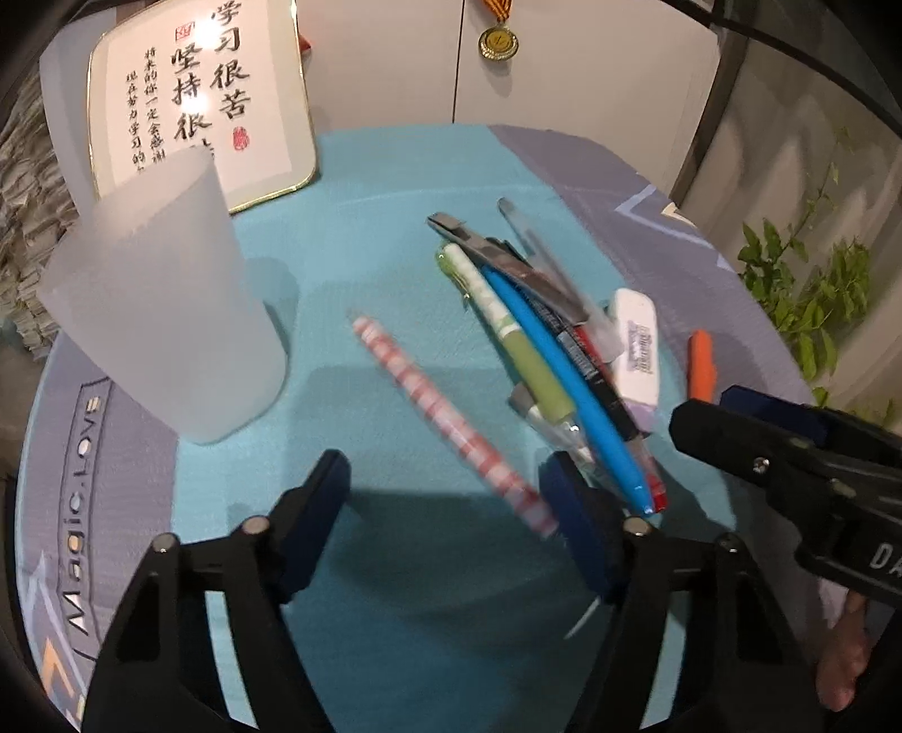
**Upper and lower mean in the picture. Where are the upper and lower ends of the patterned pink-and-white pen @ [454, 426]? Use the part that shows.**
[357, 316] and [554, 532]

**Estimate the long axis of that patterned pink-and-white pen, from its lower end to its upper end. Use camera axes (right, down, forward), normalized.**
(-0.65, -0.66, 0.38)

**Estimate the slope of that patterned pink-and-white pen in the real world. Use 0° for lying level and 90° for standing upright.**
0 deg.

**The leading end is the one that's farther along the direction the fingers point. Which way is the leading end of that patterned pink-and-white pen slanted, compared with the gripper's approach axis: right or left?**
Left.

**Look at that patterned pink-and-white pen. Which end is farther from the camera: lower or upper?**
The upper end.

